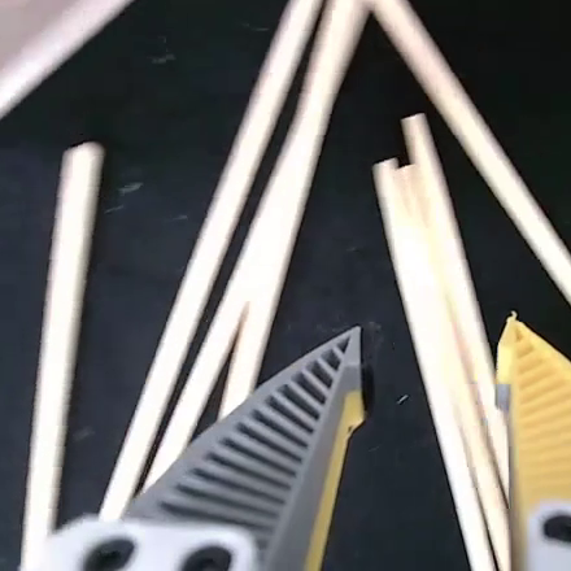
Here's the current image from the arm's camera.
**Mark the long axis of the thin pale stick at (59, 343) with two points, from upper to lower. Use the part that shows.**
(84, 142) and (36, 566)

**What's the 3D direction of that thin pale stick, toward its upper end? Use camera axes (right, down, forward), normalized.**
[0.18, -0.94, -0.29]

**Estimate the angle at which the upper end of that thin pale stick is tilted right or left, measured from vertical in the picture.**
6 deg right

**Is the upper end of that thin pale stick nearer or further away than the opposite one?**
nearer

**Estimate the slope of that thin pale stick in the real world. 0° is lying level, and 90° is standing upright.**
0 deg

